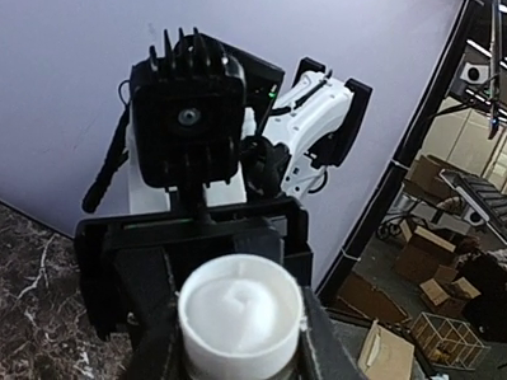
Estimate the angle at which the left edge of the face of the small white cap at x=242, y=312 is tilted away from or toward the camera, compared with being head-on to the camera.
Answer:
Toward by 2°.
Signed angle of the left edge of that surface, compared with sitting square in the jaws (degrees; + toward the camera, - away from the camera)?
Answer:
2
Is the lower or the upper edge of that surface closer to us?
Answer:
Lower.
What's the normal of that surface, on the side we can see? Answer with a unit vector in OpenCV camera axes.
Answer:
[0.05, -0.45, -0.89]
